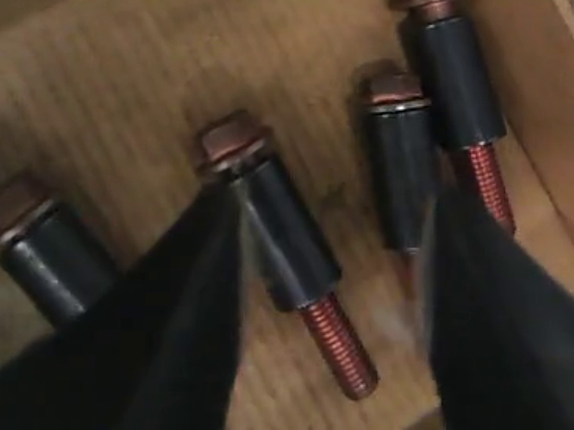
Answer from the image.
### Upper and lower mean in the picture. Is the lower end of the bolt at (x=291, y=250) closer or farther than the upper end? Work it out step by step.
Ends: lower (x=364, y=397); upper (x=225, y=117)
Axis, upper to lower (right, down, forward): (0.45, 0.87, 0.22)
Result: farther

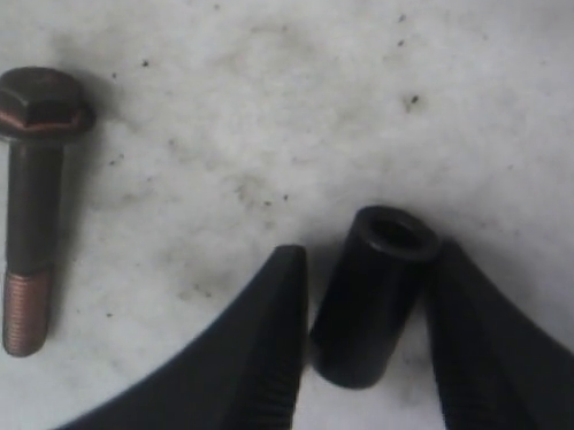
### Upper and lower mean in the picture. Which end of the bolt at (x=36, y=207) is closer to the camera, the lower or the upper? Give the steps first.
Ends: upper (x=47, y=68); lower (x=26, y=355)
Axis, lower to upper (right, down, forward): (0.24, -0.76, -0.61)
Result: the upper end

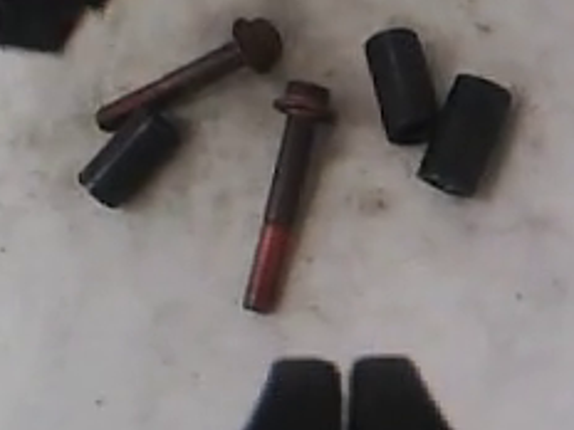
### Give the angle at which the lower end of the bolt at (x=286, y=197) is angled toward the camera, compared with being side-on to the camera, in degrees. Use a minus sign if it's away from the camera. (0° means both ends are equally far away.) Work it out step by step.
Ends: lower (x=259, y=313); upper (x=311, y=83)
Axis, upper to lower (right, down, forward): (-0.22, 0.97, -0.09)
Result: 6

